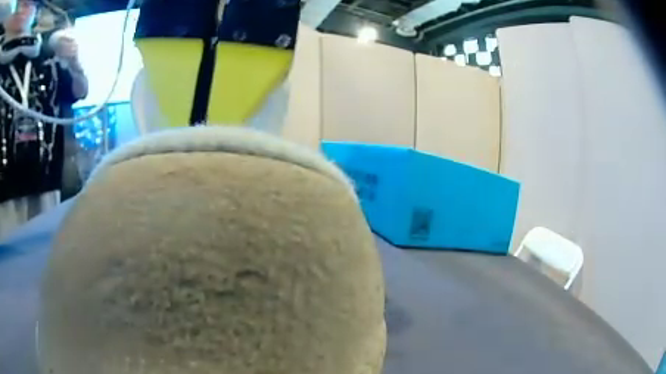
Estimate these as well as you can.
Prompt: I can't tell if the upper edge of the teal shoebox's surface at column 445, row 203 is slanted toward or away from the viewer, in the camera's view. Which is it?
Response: Toward.

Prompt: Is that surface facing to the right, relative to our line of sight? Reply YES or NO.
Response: YES

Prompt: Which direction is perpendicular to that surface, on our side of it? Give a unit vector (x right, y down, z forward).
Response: [0.36, 0.18, -0.92]

